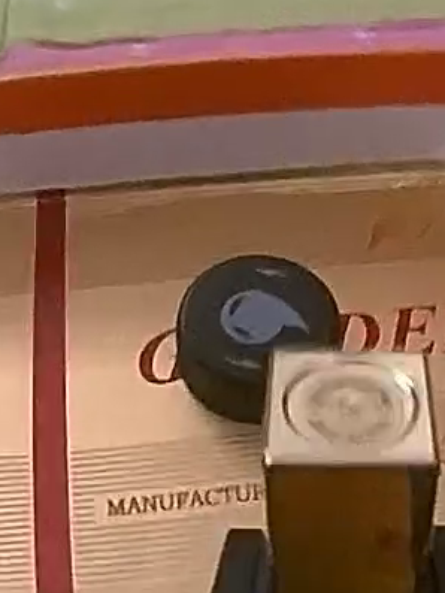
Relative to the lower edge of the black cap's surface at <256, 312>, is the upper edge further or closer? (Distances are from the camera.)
further
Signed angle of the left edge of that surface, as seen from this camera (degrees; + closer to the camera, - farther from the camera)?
-2
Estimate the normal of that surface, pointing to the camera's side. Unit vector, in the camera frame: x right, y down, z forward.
(-0.05, -0.57, -0.82)
